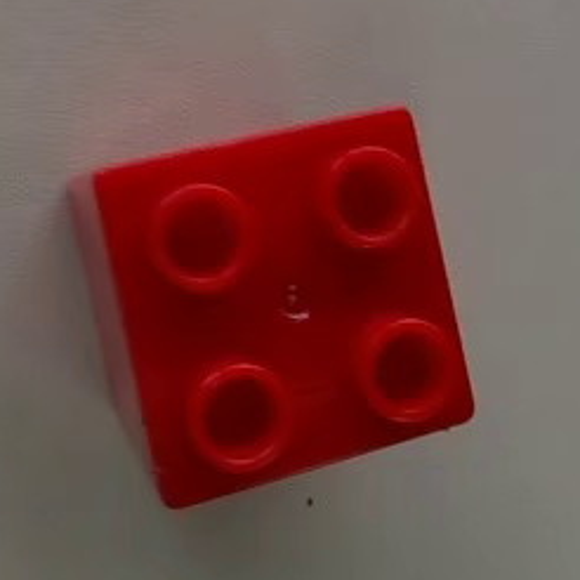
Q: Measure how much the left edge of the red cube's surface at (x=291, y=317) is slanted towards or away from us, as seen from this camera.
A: 17 degrees towards us.
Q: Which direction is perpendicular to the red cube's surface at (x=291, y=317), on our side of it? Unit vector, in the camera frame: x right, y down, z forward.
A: (0.28, 0.09, -0.95)
